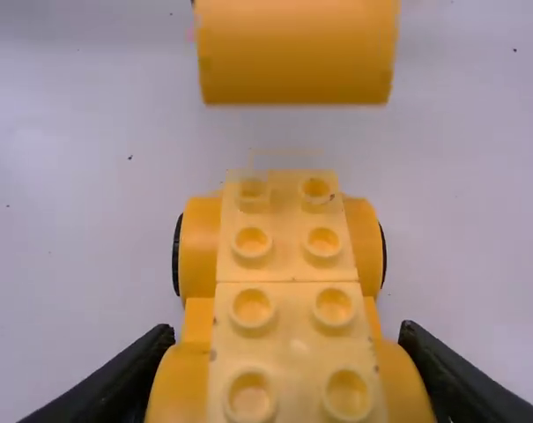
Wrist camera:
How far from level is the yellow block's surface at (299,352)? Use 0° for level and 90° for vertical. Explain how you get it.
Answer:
Normal (right, down, forward): (0.02, -0.65, -0.76)
Up: (0.03, -0.66, -0.75)
Result: 1 deg
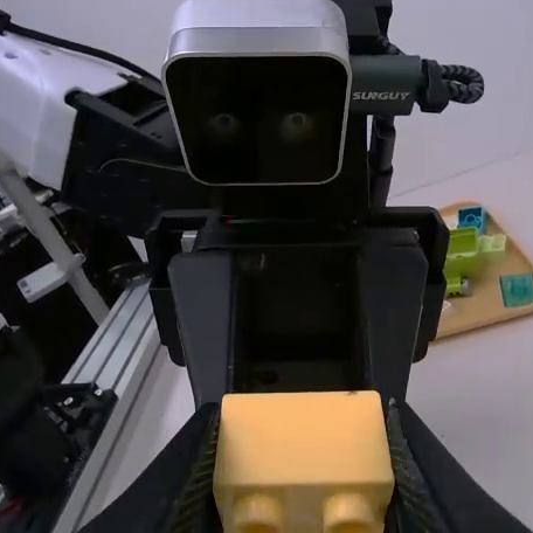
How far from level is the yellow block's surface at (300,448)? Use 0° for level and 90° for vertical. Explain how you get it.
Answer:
Normal (right, down, forward): (-0.07, -0.75, -0.66)
Up: (-0.38, -0.82, -0.42)
Result: 23 deg
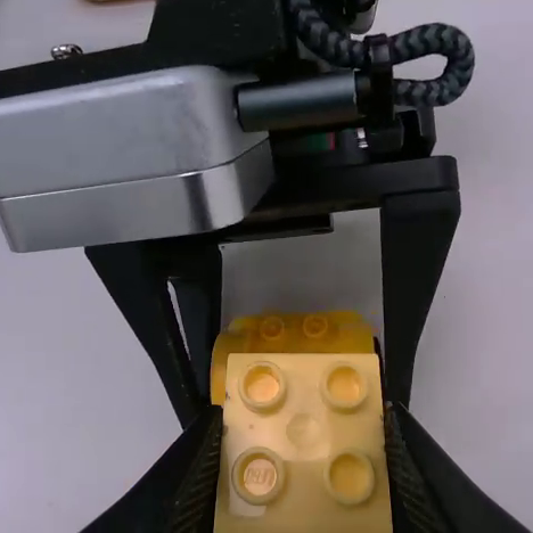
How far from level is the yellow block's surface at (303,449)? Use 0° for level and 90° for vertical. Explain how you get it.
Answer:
Normal (right, down, forward): (-0.07, -0.50, -0.86)
Up: (-0.15, -0.53, -0.83)
Result: 5 deg
